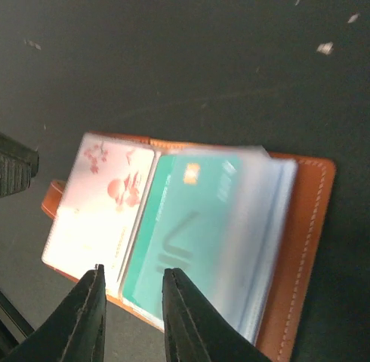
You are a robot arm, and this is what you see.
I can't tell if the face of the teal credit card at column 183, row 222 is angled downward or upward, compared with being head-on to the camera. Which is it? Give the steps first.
Normal (right, down, forward): (-0.40, -0.27, -0.88)
Result: Upward.
